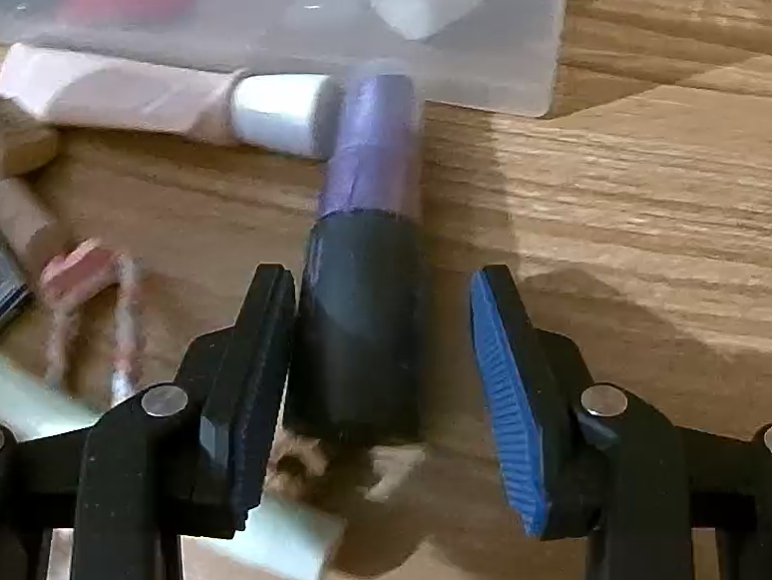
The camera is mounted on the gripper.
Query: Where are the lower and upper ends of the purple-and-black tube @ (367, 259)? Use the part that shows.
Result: (350, 444) and (384, 72)
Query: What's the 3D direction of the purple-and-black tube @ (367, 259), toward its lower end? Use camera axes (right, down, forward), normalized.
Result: x=-0.07, y=0.91, z=-0.40
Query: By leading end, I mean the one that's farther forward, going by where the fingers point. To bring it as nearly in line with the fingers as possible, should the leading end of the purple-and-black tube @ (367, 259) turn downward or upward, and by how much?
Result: turn it down by 37°
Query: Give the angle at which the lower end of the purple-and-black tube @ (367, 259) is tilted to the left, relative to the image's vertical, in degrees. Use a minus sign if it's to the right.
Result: 5
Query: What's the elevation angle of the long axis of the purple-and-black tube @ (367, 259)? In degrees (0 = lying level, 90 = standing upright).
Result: 3°
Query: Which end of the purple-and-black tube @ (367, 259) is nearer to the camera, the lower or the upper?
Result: lower
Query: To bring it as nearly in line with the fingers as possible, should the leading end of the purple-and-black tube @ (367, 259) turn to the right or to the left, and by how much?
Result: turn it left by 5°
